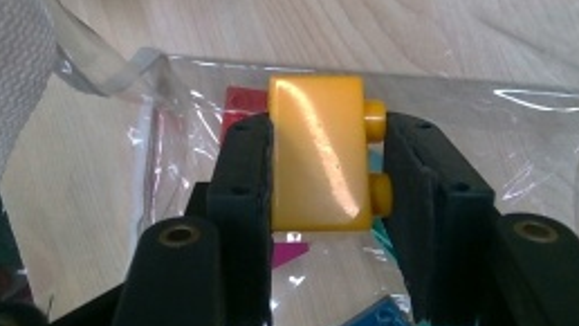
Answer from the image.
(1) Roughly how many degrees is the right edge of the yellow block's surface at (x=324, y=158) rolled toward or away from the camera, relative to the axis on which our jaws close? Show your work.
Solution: Normal (right, down, forward): (-0.09, -0.16, -0.98)
Line between the fingertips: (1.00, 0.00, 0.01)
Result: 6 degrees toward
